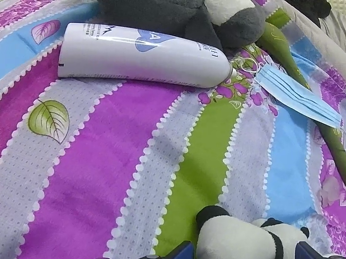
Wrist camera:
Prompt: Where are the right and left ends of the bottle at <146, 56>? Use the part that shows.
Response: <233, 76> and <60, 50>

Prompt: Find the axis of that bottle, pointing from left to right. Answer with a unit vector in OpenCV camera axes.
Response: (0.88, 0.04, 0.47)

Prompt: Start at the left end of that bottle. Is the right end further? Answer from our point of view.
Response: yes

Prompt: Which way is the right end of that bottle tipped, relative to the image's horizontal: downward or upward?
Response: downward

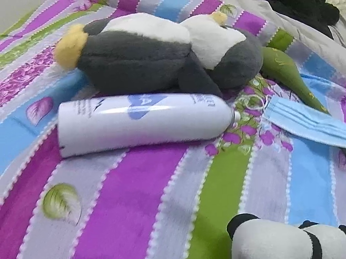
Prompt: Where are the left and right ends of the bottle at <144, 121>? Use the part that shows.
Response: <57, 136> and <234, 115>

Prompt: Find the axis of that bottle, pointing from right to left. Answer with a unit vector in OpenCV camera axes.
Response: (-0.93, 0.07, -0.37)

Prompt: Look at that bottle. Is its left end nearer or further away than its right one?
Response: nearer

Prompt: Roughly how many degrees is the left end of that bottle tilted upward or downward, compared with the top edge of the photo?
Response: 7° downward

